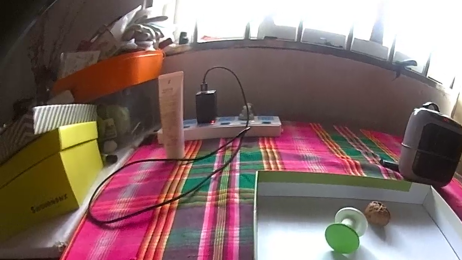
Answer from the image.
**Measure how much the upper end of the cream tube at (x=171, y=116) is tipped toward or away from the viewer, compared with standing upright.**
Away from the viewer by 6°

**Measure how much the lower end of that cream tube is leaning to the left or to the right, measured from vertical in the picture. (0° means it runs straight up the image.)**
To the right by 3°

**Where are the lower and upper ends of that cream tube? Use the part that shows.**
(x=175, y=159) and (x=171, y=72)

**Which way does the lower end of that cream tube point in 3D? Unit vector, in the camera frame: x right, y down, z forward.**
(0.02, 0.98, 0.20)

